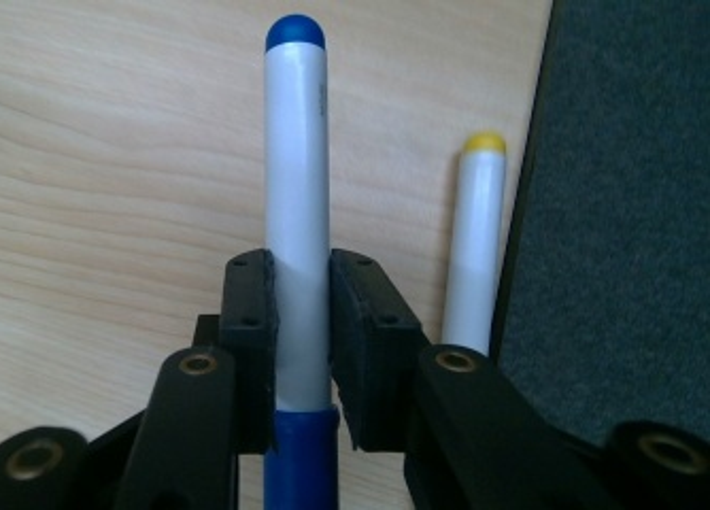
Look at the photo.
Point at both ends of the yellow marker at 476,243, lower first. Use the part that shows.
465,351 and 485,132
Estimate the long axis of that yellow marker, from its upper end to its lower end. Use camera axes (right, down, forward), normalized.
(-0.13, 0.97, -0.22)
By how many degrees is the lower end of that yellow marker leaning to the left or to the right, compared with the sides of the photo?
Left by 5°
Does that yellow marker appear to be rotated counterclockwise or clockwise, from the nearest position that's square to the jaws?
CW
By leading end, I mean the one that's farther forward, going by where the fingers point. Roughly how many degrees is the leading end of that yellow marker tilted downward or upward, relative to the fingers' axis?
Up by 61°
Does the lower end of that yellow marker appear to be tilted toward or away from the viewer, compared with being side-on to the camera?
Toward
